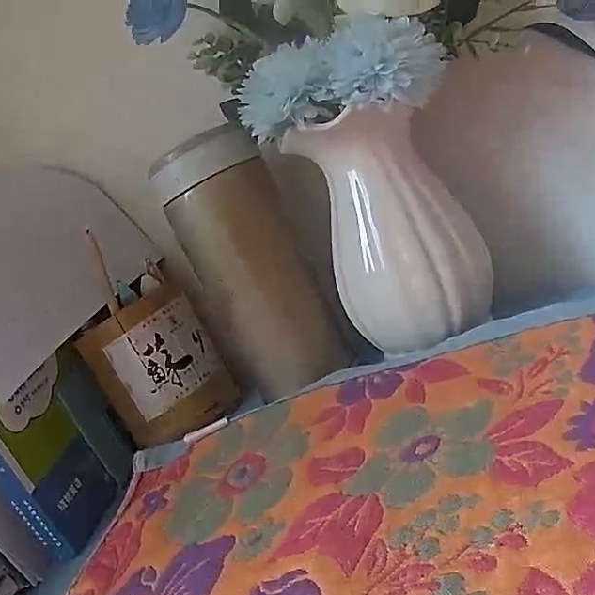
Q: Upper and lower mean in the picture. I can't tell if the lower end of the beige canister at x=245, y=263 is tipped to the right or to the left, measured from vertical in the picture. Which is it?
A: right
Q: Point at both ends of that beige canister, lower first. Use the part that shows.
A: x=302, y=391 and x=193, y=137
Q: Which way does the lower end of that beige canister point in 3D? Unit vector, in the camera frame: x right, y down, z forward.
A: [0.39, 0.90, 0.20]
